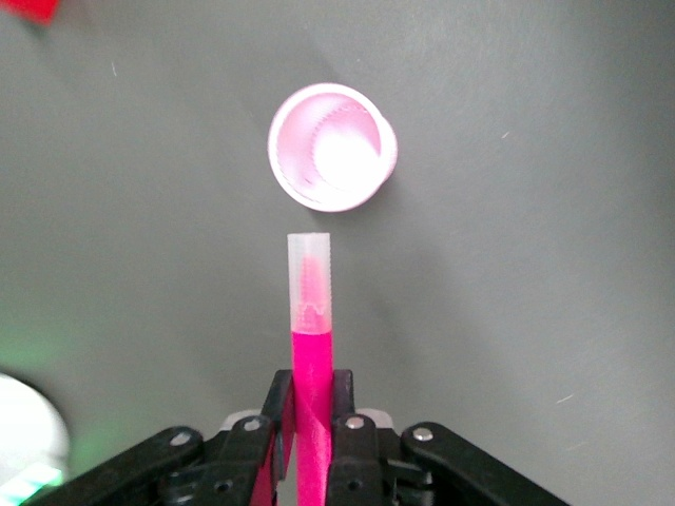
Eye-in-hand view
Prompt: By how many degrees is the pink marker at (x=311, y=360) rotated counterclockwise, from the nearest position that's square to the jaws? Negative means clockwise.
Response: 1

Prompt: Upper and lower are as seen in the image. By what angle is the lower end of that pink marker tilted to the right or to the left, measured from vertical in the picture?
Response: 1 degree right.

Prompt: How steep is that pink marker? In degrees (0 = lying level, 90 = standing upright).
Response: 18 degrees.

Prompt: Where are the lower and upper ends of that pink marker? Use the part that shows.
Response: (x=315, y=505) and (x=308, y=233)

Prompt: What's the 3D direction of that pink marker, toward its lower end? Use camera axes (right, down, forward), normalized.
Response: [0.03, 1.00, -0.09]

